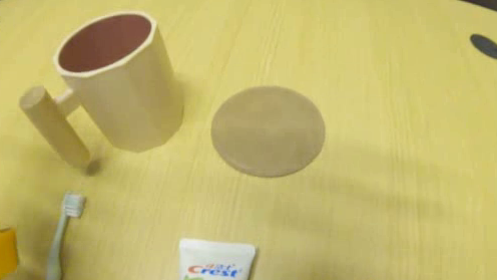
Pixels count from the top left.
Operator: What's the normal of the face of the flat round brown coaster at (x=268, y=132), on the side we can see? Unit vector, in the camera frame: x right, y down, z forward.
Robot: [-0.04, -0.54, -0.84]
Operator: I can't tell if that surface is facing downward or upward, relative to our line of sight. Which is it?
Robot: Up.
